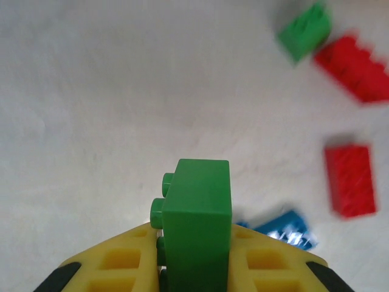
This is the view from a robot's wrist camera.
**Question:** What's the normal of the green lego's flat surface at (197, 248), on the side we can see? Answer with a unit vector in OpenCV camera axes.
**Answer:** (-0.11, 0.37, -0.92)

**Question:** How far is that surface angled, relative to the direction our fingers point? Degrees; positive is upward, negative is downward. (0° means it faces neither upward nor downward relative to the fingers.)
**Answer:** 4

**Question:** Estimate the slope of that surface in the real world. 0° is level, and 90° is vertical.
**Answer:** 17°

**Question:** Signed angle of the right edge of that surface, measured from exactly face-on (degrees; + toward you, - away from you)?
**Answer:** 8

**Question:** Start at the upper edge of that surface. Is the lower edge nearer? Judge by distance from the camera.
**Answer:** no

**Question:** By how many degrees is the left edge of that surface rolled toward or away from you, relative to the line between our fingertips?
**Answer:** 7° away

